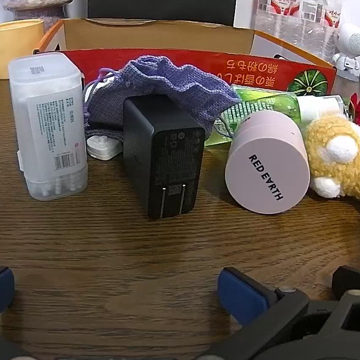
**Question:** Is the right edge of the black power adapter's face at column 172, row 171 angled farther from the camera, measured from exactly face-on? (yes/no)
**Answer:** Yes.

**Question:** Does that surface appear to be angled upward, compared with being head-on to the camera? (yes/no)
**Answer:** No.

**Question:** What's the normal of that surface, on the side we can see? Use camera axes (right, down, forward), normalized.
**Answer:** x=0.40, y=0.54, z=-0.74

